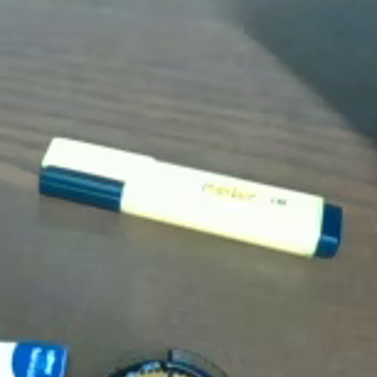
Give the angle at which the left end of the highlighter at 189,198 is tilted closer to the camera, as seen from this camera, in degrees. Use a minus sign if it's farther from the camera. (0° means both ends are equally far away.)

-1

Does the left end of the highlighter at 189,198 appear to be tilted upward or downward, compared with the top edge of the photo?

upward

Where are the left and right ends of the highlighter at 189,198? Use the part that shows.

42,162 and 341,235

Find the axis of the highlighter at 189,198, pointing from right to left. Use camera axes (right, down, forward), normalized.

[-0.97, -0.24, 0.03]

